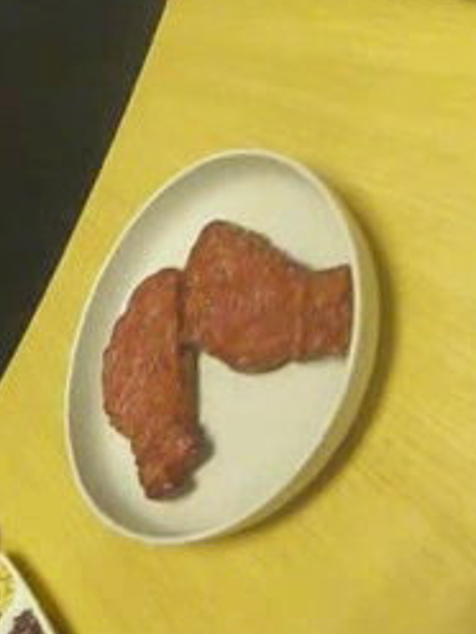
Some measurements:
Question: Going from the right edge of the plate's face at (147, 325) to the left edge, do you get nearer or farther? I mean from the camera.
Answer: Farther

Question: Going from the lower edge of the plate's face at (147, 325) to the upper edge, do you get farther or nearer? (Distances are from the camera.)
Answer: Farther

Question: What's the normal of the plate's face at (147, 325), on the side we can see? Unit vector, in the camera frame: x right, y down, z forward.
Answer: x=-0.63, y=-0.18, z=-0.75

